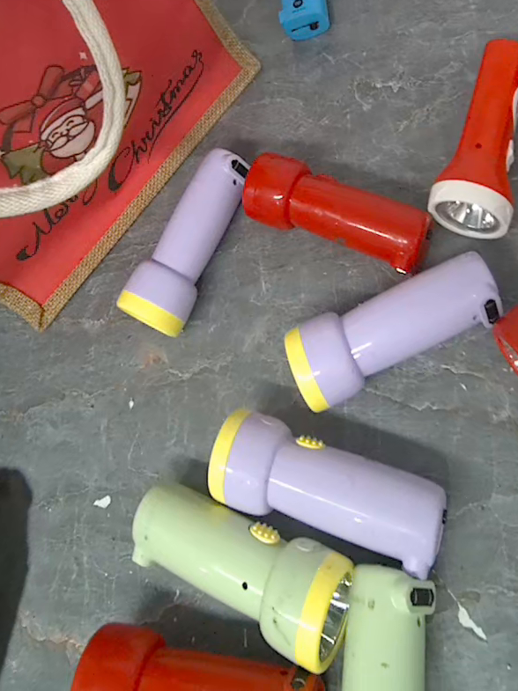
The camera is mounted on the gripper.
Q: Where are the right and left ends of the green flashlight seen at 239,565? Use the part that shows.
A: 345,630 and 140,502
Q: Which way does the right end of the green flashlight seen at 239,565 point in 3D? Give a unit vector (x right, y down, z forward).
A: x=0.79, y=0.27, z=-0.55
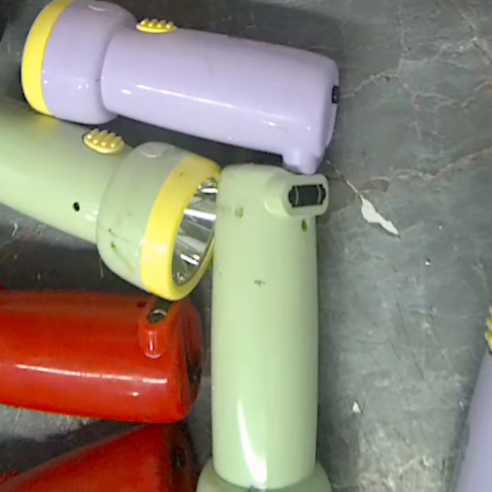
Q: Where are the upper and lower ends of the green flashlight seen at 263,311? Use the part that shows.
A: 262,164 and 264,491
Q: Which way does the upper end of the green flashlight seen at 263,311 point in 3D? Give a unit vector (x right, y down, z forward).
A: x=0.00, y=-0.98, z=-0.19
